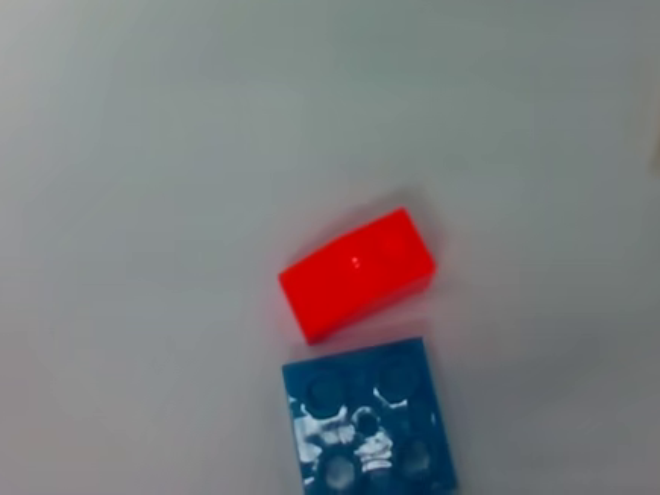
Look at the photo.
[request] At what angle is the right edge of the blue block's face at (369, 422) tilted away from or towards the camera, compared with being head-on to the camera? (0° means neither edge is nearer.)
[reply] Away by 3°
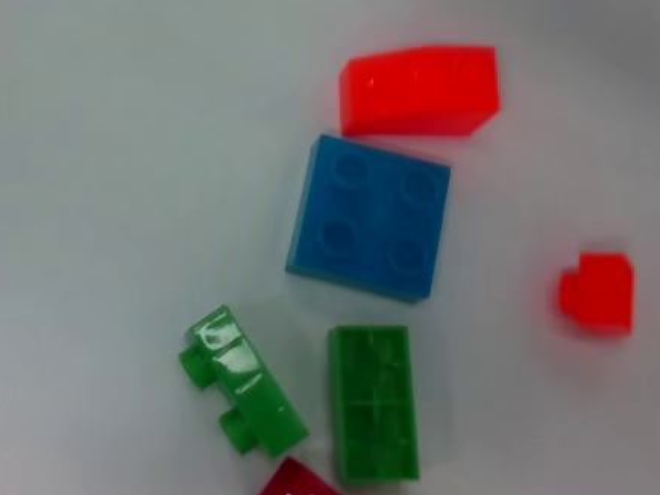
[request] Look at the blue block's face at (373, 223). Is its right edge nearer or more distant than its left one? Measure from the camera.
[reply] More distant
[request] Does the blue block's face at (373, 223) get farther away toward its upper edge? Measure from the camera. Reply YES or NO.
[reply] YES
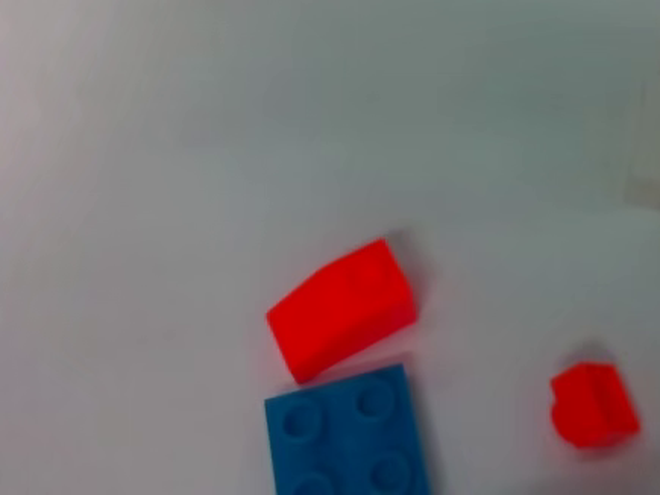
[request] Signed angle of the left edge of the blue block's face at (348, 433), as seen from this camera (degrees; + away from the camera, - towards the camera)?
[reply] 7
